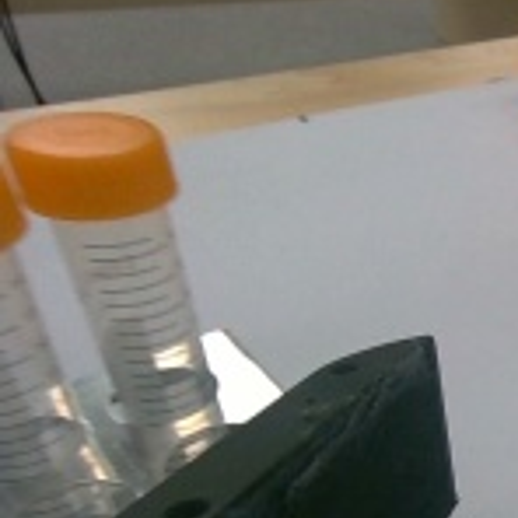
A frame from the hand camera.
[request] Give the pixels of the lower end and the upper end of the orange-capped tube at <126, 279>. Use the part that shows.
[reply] <170, 431> and <78, 113>
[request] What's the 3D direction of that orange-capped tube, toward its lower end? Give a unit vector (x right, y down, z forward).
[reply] (0.09, 0.84, 0.54)
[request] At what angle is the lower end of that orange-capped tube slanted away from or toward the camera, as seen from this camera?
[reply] 34 degrees away from the camera
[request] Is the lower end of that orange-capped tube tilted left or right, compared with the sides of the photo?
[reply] right
